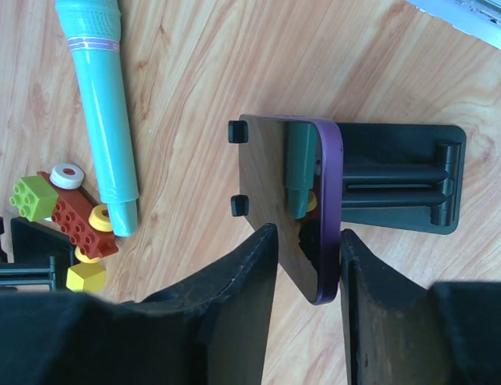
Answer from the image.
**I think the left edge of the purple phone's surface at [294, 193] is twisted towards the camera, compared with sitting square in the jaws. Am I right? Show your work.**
Normal (right, down, forward): [-0.98, 0.06, -0.20]
Line between the fingertips: [0.98, -0.01, -0.21]
Result: no

